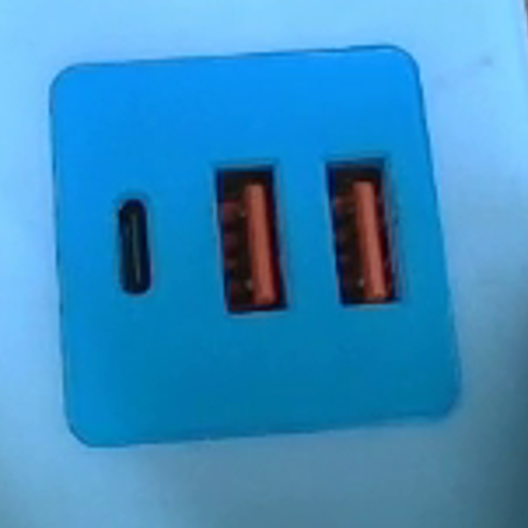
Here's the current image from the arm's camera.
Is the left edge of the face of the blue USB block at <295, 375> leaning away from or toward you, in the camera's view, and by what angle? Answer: Toward by 7°.
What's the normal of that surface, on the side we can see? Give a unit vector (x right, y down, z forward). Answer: (0.10, -0.18, -0.98)
